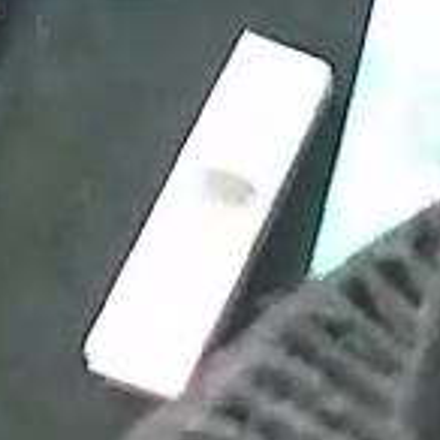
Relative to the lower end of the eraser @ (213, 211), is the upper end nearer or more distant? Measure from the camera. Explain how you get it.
Ends: upper (291, 46); lower (129, 387)
Axis, lower to upper (right, down, forward): x=0.40, y=-0.91, z=0.15
Result: more distant

